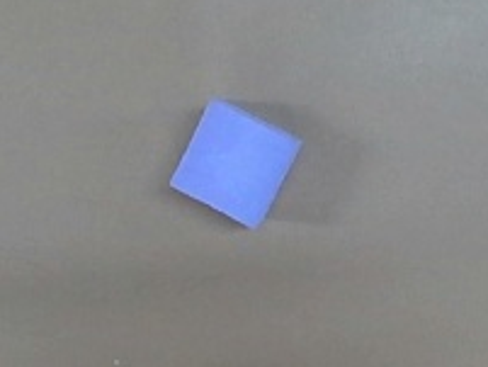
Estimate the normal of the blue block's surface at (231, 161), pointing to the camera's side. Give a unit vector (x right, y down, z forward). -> (-0.13, 0.07, -0.99)
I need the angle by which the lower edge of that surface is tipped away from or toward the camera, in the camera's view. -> away from the camera by 3 deg
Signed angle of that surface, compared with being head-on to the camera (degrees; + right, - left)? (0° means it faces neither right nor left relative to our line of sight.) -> -8
